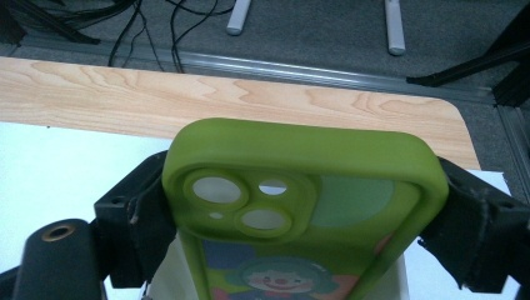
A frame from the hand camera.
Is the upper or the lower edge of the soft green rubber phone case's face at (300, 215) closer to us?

the upper edge

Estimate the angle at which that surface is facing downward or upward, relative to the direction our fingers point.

downward by 21 degrees

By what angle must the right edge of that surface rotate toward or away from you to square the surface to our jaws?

turn it away from me by 3 degrees

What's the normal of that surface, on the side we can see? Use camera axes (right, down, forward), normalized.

[-0.05, 0.63, -0.77]

